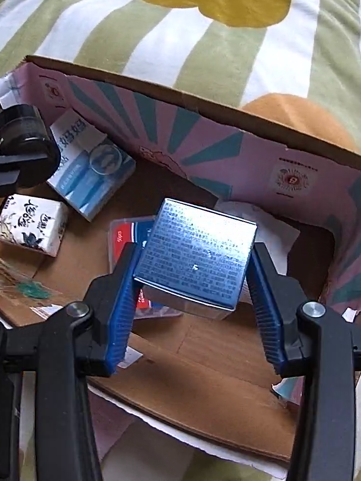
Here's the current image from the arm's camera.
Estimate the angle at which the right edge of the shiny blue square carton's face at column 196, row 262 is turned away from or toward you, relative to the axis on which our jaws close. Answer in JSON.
{"direction": "away", "degrees": 1}

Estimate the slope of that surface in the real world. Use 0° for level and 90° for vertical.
3°

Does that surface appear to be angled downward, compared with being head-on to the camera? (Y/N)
N

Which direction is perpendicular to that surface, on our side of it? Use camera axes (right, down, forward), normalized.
(-0.02, -0.34, -0.94)

